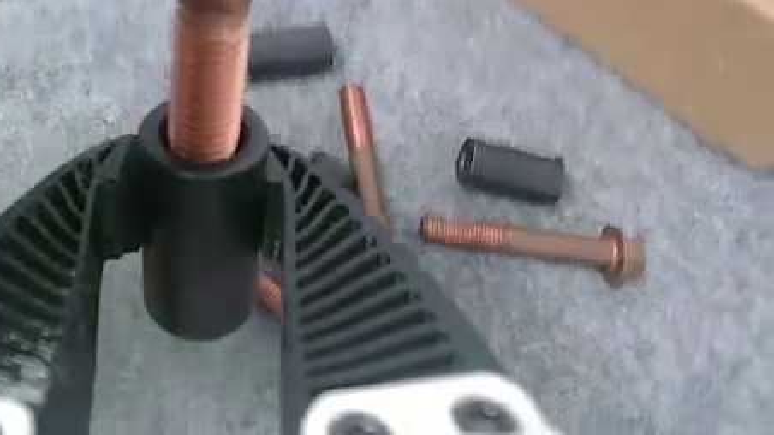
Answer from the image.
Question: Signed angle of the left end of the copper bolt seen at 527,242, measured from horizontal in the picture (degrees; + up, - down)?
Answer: 8

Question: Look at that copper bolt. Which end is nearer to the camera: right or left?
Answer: Left

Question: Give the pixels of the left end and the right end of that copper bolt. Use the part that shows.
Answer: 419,227 and 644,258

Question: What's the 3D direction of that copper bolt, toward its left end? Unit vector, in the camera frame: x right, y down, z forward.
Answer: (-0.98, -0.11, -0.18)

